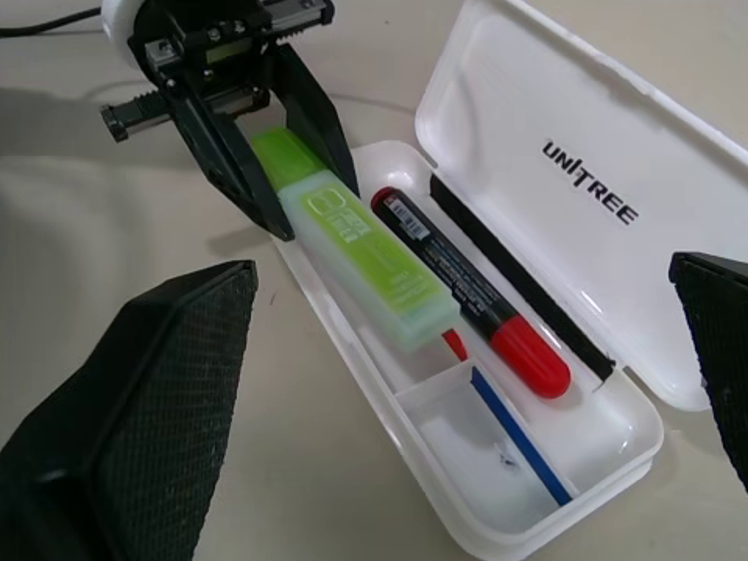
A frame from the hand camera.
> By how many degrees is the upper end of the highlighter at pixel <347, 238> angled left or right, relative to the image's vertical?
Left by 40°
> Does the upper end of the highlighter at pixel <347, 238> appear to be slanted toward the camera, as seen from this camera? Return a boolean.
False
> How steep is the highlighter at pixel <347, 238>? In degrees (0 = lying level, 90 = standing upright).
1°
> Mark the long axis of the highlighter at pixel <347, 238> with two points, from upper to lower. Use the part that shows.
<259, 133> and <434, 341>
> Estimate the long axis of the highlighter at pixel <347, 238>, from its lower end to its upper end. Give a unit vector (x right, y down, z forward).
(-0.54, -0.66, 0.52)
